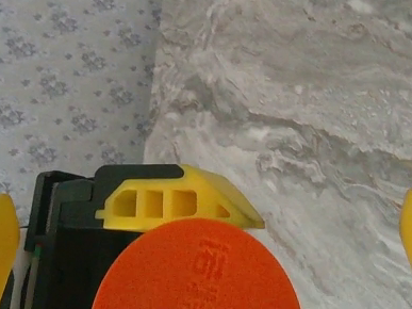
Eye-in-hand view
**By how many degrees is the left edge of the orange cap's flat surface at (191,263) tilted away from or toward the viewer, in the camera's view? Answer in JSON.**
{"direction": "away", "degrees": 4}

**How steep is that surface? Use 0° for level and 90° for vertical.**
52 deg

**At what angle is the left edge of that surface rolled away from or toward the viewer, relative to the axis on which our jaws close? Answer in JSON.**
{"direction": "away", "degrees": 2}

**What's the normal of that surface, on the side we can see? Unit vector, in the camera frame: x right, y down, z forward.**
(-0.04, -0.15, -0.99)

